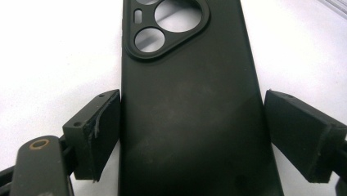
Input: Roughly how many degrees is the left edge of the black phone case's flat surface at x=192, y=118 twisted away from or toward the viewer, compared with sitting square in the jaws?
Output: away by 2°
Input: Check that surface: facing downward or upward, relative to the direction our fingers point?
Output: up
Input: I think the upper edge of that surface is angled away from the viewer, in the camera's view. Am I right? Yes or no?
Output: yes
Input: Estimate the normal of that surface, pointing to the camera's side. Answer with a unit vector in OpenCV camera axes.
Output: [-0.04, -0.30, -0.95]
